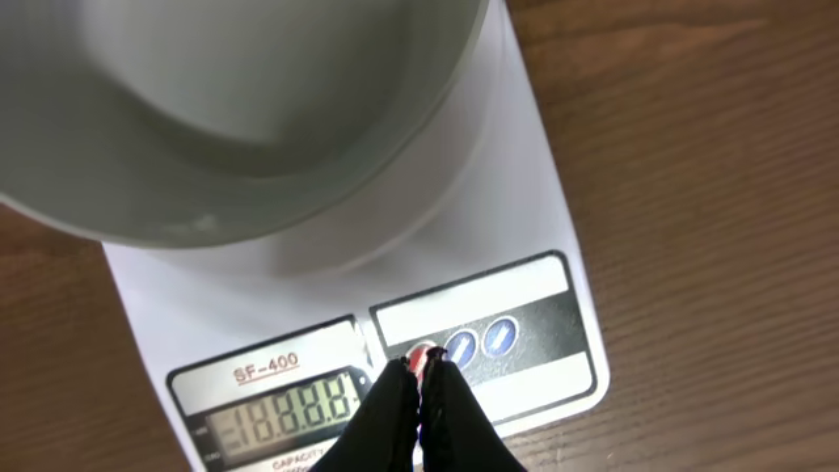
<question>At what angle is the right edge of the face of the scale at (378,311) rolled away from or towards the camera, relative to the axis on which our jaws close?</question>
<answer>away by 2 degrees</answer>
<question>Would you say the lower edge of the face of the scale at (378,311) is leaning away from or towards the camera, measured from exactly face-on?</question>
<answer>away</answer>
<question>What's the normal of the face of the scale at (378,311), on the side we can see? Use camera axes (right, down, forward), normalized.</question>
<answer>[0.03, 0.14, -0.99]</answer>
